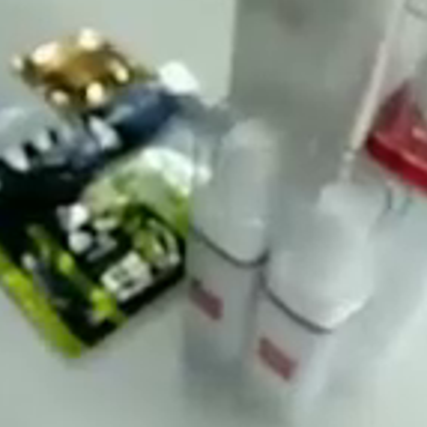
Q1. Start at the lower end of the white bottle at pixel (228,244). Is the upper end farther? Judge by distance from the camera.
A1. No

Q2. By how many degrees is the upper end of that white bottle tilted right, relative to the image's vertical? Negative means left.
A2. 9

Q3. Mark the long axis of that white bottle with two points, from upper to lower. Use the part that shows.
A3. (248,119) and (207,368)

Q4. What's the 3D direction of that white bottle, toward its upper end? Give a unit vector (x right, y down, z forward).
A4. [0.10, -0.72, -0.69]

